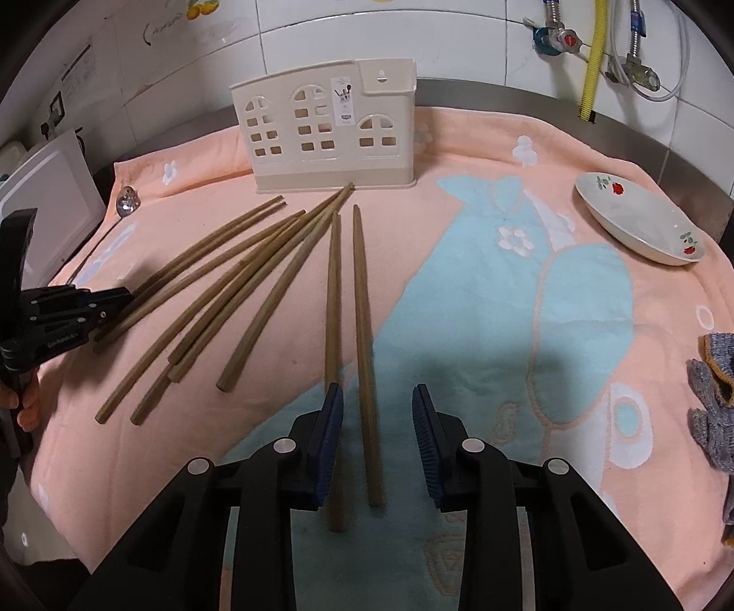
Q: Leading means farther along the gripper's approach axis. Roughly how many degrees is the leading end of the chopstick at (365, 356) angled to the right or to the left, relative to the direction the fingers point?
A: To the left by 5°.
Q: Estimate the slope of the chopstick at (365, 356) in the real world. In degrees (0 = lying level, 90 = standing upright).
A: 0°.
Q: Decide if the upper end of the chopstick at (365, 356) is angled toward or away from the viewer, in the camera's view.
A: Away from the viewer.
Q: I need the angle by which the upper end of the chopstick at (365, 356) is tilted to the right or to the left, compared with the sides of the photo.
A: To the left by 4°.
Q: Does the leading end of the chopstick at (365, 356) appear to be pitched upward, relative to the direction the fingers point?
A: Yes.
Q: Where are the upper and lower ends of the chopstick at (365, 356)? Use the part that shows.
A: (357, 204) and (376, 506)
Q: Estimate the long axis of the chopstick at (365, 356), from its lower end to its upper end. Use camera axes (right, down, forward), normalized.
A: (-0.05, -0.74, 0.67)
